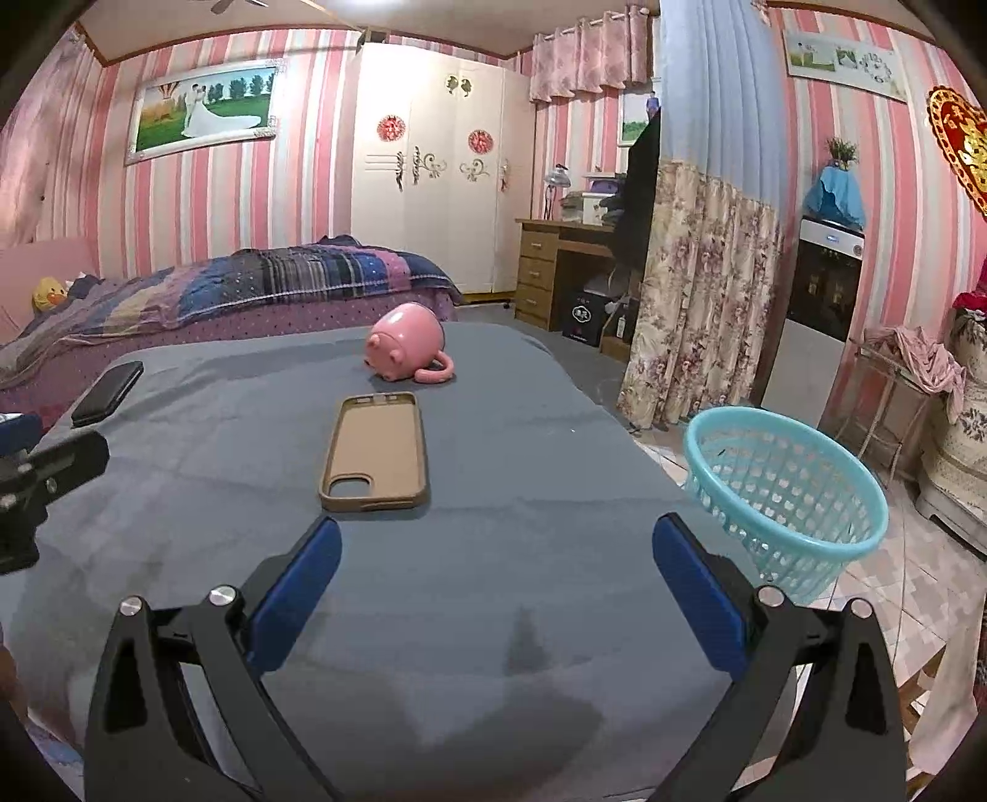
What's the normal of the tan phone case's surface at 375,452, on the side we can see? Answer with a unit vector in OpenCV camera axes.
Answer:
x=0.03, y=-0.88, z=-0.48
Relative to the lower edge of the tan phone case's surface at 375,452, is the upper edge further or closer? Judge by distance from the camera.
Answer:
Further
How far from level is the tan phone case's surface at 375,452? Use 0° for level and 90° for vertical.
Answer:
3 degrees
